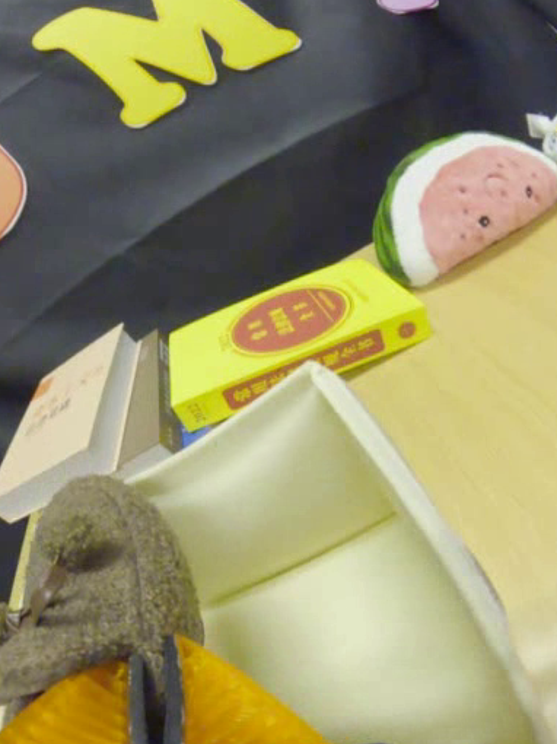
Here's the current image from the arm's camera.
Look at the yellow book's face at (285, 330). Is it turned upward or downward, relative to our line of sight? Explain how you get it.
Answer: Normal (right, down, forward): (-0.38, -0.73, -0.57)
Result: upward
